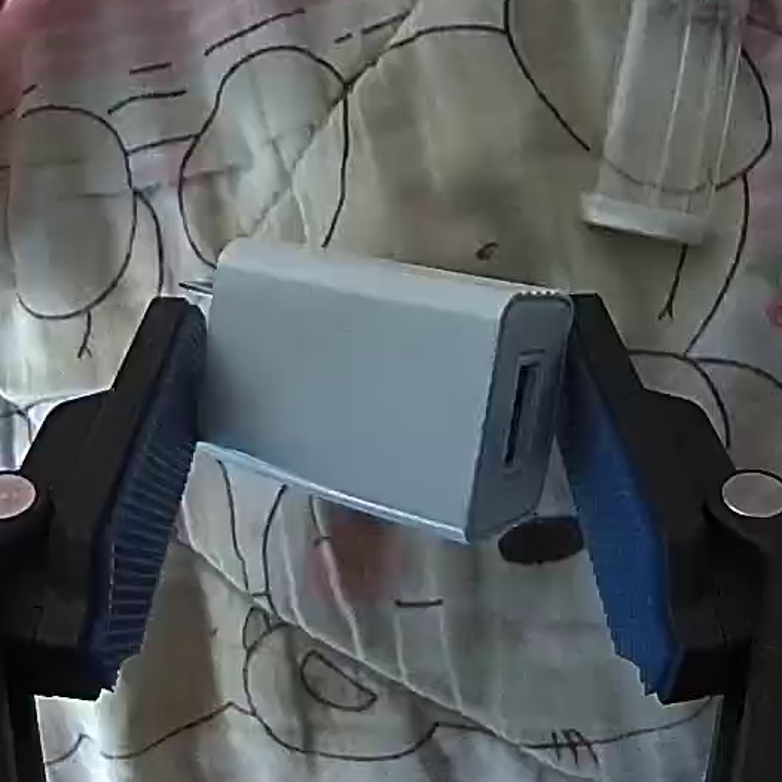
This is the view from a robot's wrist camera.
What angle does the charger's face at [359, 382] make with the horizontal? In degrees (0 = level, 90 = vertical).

15 deg

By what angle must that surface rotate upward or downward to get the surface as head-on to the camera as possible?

Turn it up by 5 deg

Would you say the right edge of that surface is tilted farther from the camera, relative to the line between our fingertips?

Nope

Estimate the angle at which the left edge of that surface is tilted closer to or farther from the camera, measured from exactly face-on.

Farther by 32 deg

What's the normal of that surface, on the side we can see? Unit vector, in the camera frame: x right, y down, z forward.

[-0.50, 0.09, -0.86]

